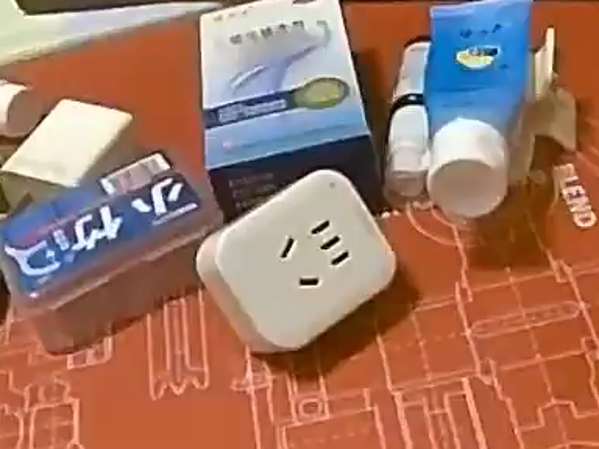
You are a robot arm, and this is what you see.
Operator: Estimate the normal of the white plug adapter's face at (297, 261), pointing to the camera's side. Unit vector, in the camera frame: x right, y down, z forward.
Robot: [0.31, -0.14, -0.94]
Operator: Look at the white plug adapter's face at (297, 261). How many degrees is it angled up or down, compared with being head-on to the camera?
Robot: 6 deg up
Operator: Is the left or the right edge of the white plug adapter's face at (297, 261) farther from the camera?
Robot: The right edge
